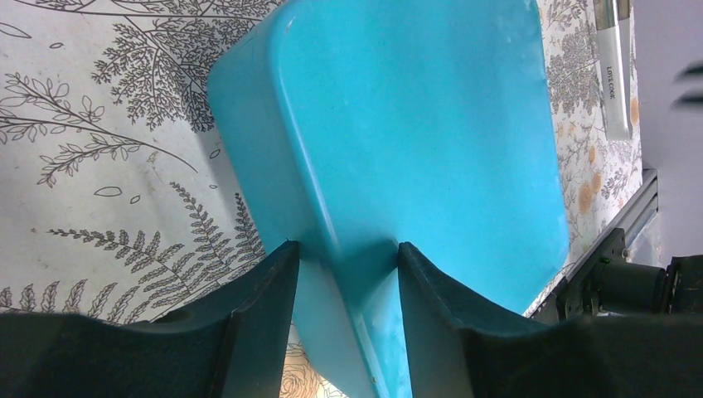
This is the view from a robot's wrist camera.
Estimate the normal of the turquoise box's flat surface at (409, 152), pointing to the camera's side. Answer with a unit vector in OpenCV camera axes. (0.61, 0.02, -0.80)
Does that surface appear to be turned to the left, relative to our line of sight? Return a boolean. False
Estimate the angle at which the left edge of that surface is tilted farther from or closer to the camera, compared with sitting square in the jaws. Closer by 38°.
